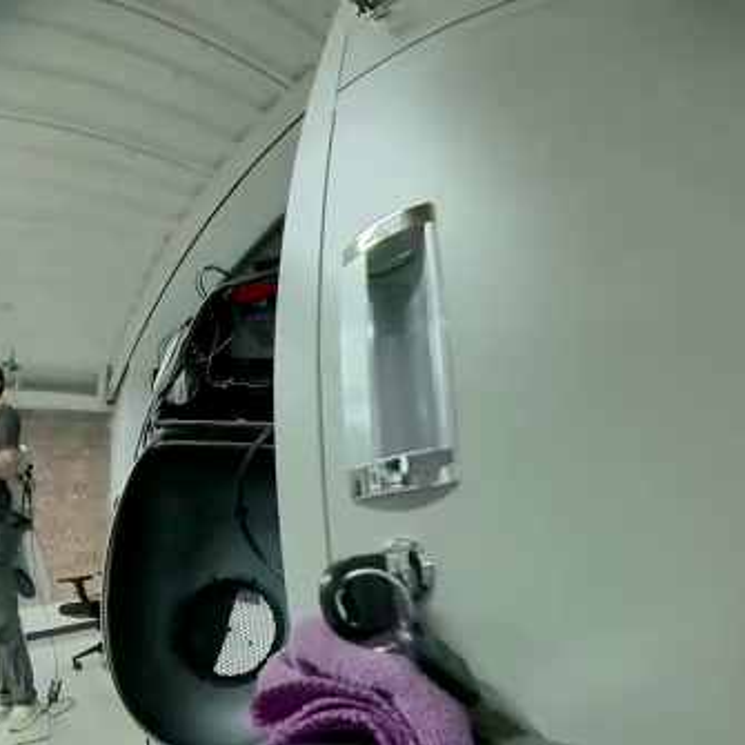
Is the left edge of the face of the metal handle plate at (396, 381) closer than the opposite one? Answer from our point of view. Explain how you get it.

Normal (right, down, forward): x=-0.65, y=-0.31, z=-0.69
Result: No

